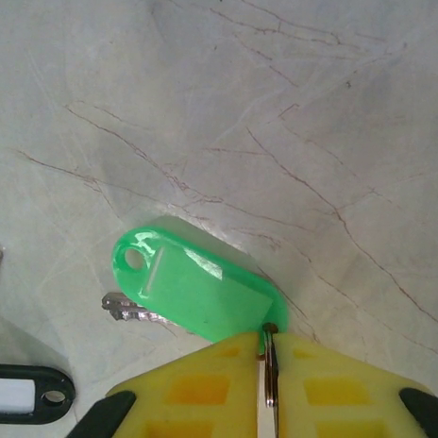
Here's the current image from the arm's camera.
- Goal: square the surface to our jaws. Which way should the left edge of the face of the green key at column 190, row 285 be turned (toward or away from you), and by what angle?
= Turn it toward me by 14°.
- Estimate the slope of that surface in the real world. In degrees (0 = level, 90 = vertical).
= 5°.
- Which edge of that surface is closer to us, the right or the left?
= Right.
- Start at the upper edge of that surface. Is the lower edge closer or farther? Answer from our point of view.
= Farther.
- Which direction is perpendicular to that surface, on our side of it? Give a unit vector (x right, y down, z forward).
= (-0.36, 0.16, -0.92)
